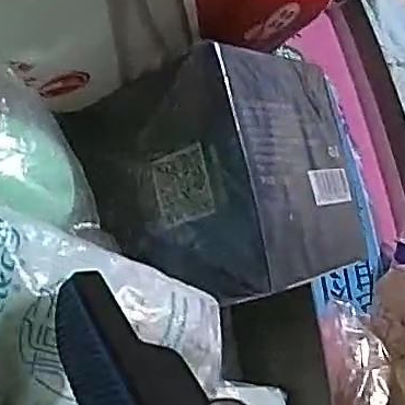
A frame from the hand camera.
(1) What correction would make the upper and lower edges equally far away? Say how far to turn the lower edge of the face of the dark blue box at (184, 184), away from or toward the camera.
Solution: turn it toward the camera by 1 degree
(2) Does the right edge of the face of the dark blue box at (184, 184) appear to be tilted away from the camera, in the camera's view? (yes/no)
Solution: no
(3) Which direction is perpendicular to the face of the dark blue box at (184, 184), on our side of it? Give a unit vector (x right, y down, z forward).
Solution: (-0.58, 0.04, -0.82)
